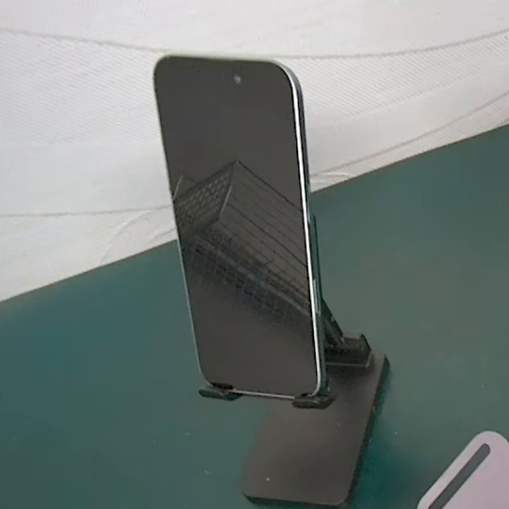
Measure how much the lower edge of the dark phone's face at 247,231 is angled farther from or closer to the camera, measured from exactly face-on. 4 deg farther
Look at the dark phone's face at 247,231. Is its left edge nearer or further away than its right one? further away
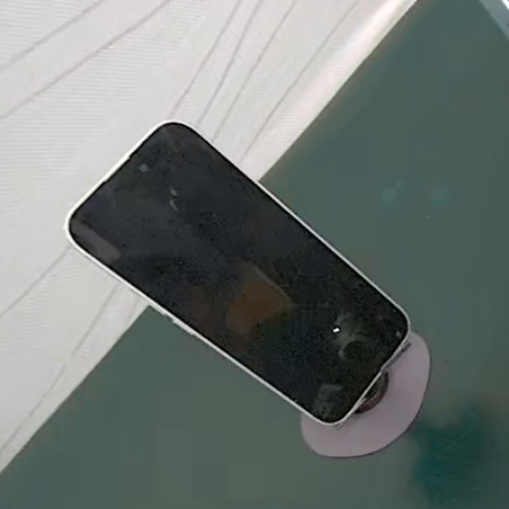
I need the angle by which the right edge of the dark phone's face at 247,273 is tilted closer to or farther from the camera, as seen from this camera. 10 deg farther
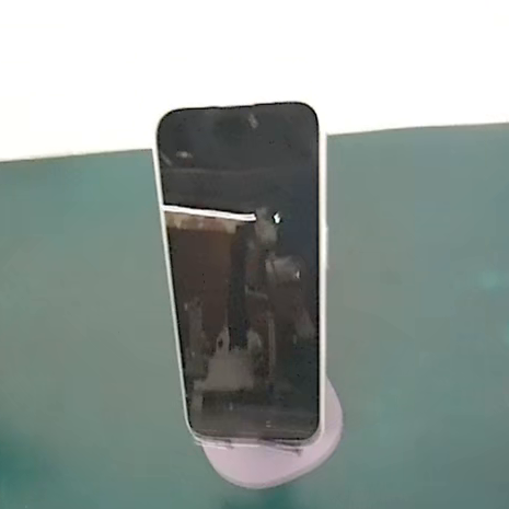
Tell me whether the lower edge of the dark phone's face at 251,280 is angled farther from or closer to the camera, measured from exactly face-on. farther
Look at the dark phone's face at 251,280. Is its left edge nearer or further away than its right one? further away
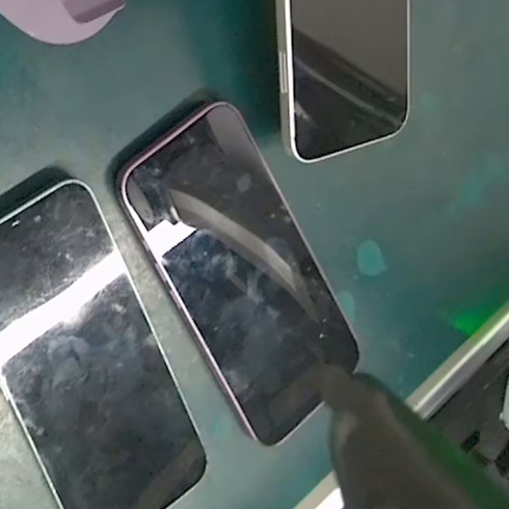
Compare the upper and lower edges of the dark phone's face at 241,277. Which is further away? lower
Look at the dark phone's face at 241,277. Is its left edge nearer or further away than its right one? nearer
